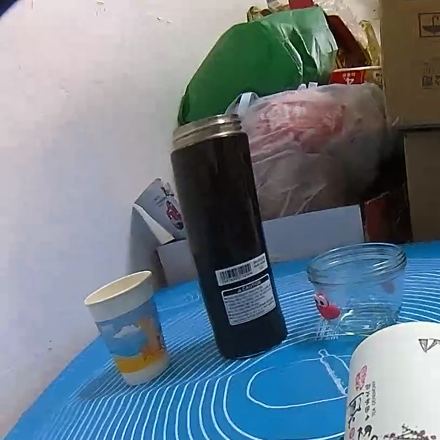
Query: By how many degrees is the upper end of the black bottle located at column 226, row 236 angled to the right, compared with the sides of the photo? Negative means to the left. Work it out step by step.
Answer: Ends: upper column 210, row 117; lower column 254, row 354
Result: -11
